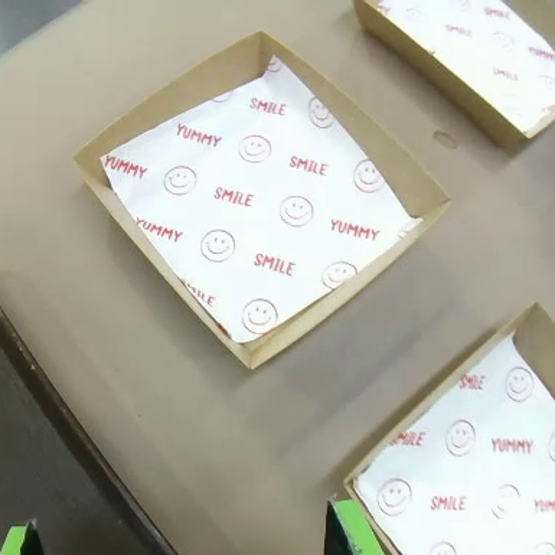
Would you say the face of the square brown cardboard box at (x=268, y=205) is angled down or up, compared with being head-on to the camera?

up

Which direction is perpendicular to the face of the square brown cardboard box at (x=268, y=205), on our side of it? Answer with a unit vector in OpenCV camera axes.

[0.05, -0.29, -0.95]

